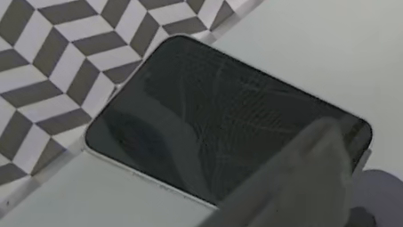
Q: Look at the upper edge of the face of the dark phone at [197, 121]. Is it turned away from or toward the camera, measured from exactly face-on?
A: away
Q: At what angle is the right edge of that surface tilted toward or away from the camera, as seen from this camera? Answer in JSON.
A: {"direction": "toward", "degrees": 6}
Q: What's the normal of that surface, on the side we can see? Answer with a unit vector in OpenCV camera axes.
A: [-0.10, -0.28, -0.95]
